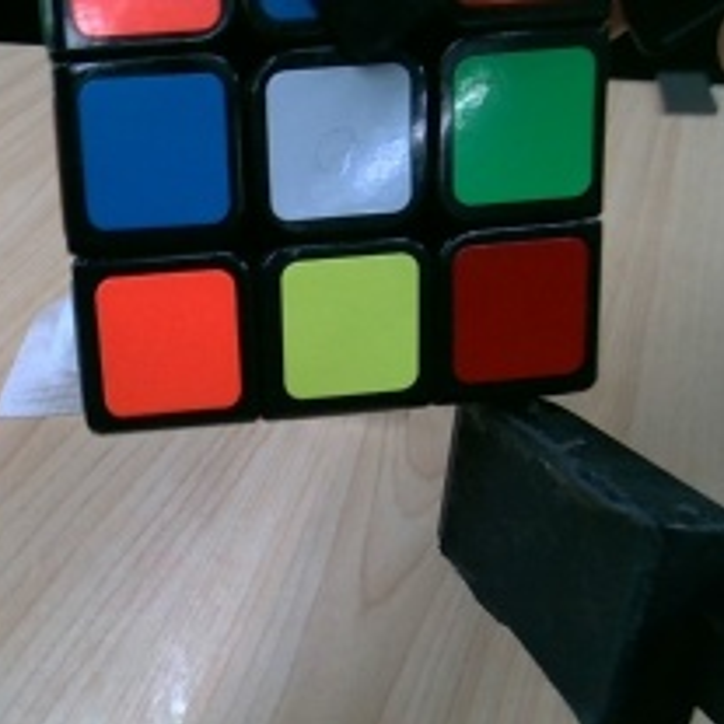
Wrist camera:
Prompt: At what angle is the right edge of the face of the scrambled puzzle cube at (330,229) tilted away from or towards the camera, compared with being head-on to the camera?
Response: away from the camera by 14°

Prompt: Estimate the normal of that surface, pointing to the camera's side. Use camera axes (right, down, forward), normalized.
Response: (0.29, 0.16, -0.95)

